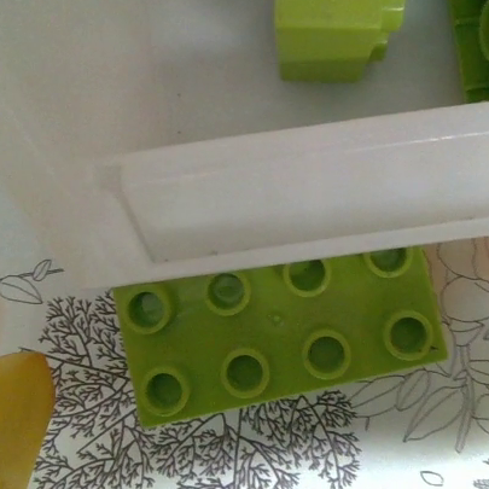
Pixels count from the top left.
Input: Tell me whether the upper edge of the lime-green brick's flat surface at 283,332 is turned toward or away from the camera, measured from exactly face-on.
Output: Toward the camera.
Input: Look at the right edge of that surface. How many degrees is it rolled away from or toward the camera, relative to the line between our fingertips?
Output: Toward the camera by 1°.
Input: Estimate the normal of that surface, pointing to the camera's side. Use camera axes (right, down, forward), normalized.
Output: (-0.09, 0.10, -0.99)
